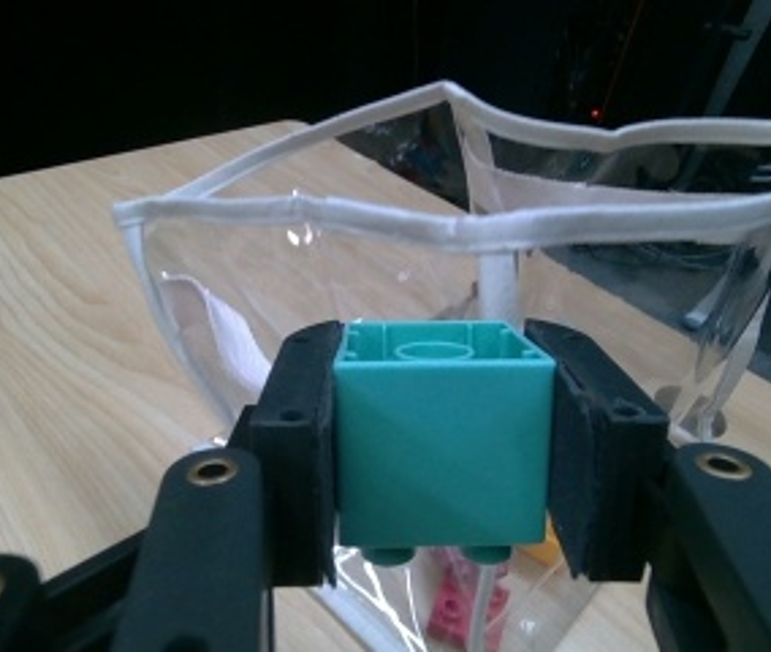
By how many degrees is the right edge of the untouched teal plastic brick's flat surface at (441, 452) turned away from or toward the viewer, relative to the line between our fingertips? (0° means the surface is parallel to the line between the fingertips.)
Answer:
1° toward
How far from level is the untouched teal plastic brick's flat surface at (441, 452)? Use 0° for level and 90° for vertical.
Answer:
61°
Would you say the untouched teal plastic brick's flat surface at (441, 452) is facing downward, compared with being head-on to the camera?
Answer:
Yep
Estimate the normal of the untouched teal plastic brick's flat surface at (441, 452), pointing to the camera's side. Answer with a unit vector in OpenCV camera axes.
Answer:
[-0.01, 0.18, -0.98]
